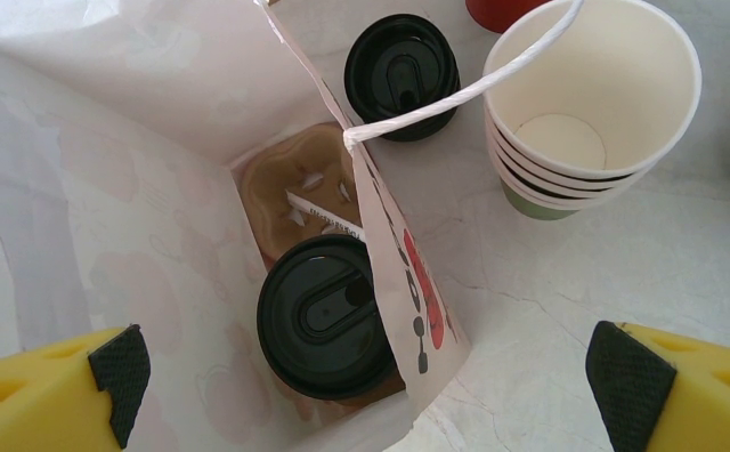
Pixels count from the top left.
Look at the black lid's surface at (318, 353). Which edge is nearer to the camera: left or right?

right

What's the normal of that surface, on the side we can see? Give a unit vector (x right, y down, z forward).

[-0.23, -0.21, -0.95]

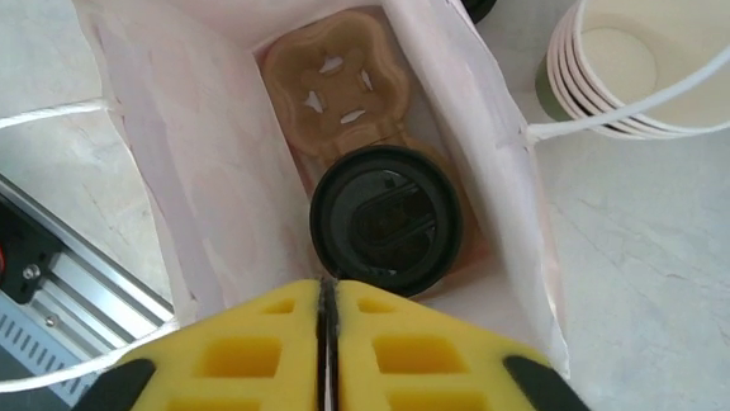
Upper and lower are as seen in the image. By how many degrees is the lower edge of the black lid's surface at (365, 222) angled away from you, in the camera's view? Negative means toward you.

5

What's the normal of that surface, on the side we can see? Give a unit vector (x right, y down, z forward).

[-0.12, 0.06, -0.99]

